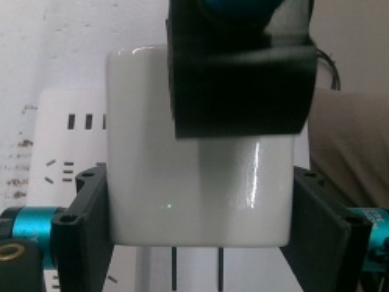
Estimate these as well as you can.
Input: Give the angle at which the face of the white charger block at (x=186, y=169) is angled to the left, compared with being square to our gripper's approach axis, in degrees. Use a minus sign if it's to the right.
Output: 4
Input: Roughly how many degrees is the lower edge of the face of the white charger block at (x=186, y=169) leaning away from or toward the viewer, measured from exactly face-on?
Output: away by 4 deg
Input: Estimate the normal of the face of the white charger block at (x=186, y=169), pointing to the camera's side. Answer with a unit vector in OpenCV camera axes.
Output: (0.01, 0.00, -1.00)
